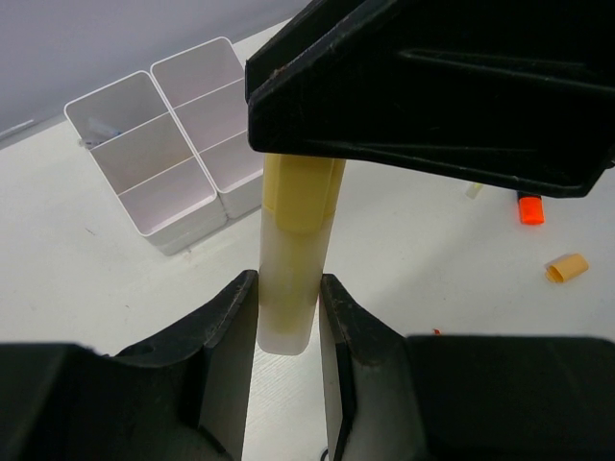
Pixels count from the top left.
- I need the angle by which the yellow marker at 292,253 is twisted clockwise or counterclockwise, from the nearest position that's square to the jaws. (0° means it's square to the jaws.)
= Clockwise by 7°.
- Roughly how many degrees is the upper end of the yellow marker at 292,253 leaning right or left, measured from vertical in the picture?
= Right by 8°.
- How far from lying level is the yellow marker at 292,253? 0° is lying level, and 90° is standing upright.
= 59°.
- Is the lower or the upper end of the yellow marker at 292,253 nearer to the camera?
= Upper.
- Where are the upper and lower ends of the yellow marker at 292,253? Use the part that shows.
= 305,155 and 279,354
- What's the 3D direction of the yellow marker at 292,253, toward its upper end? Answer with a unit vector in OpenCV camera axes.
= x=0.13, y=-0.80, z=-0.59
